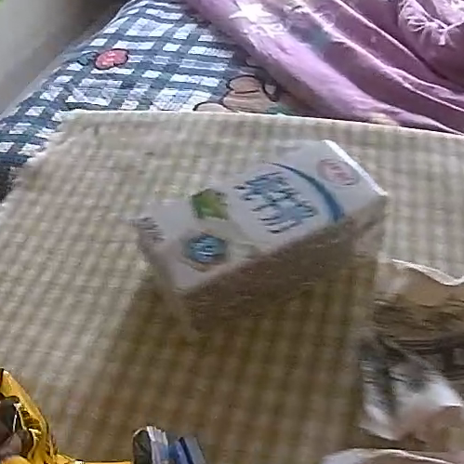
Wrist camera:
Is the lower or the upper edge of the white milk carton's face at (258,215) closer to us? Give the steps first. Normal (right, down, forward): x=-0.09, y=-0.67, z=-0.73
Result: The lower edge.
